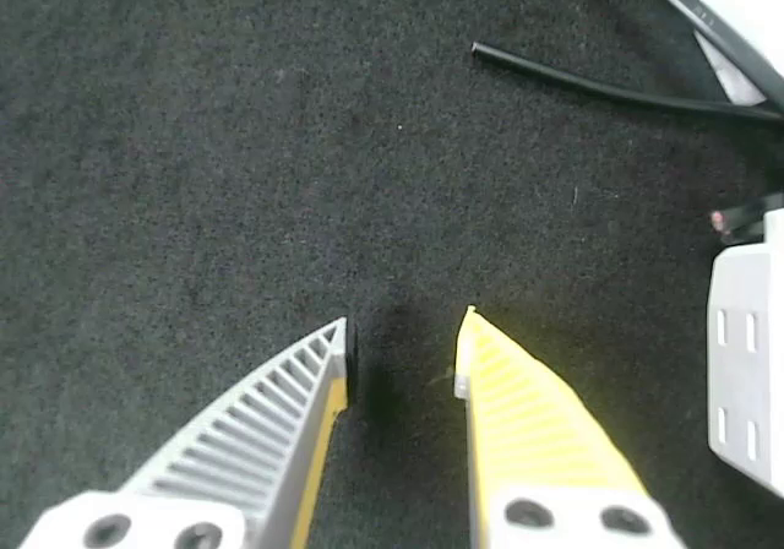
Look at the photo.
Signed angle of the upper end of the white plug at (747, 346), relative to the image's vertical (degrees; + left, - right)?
0
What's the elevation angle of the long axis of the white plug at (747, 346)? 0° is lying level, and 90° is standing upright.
3 deg
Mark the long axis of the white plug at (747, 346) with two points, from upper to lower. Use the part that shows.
(747, 211) and (745, 489)
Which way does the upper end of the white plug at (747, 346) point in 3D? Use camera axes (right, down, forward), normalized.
[0.08, -0.99, 0.09]
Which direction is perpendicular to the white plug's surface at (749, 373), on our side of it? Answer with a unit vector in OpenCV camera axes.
[-1.00, -0.07, 0.05]
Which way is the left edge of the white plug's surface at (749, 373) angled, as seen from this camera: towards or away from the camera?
Away
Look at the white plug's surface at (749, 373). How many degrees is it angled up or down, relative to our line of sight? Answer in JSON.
{"direction": "up", "degrees": 3}
